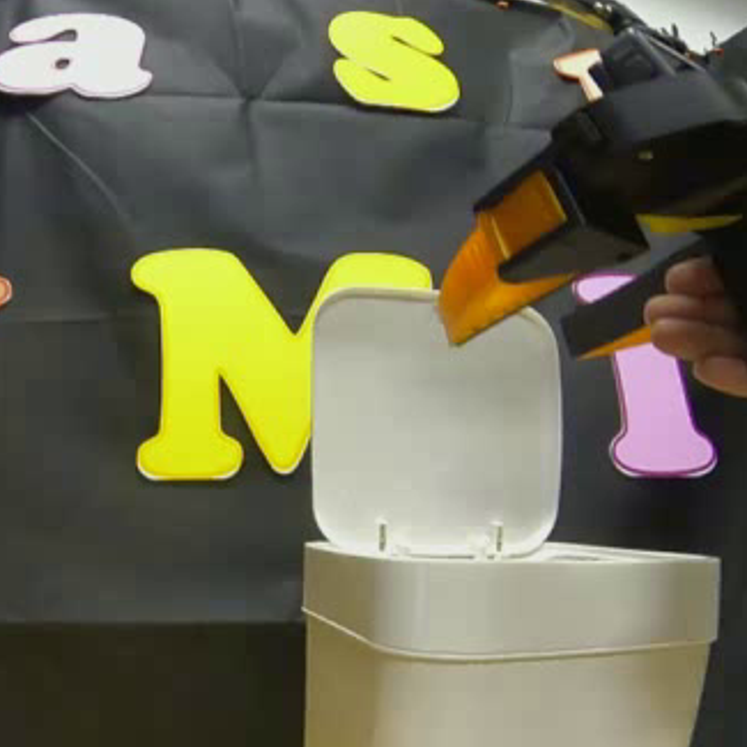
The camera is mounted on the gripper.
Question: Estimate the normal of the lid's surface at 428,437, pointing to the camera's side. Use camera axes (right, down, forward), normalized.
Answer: [0.29, -0.12, -0.95]

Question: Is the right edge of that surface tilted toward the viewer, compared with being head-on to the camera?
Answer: No

